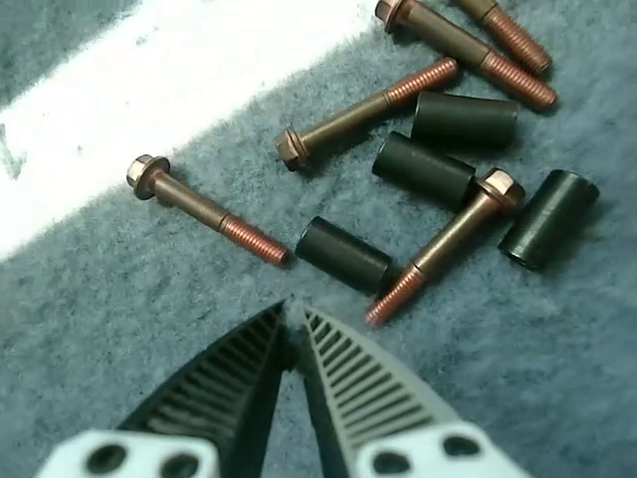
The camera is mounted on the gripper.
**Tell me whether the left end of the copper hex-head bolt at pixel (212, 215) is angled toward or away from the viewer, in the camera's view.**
away from the viewer

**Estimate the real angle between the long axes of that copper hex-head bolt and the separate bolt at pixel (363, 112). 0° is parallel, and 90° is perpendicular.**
56 degrees

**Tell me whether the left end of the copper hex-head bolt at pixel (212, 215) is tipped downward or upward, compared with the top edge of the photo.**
upward

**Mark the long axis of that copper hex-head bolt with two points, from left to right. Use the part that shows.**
(129, 166) and (286, 259)

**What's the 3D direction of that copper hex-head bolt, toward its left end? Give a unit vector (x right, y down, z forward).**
(-0.86, -0.50, 0.14)

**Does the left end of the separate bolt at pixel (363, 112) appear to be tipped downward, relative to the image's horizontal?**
yes

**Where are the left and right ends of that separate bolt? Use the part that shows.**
(279, 156) and (456, 63)

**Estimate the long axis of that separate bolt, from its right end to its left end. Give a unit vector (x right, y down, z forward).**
(-0.89, 0.45, 0.08)

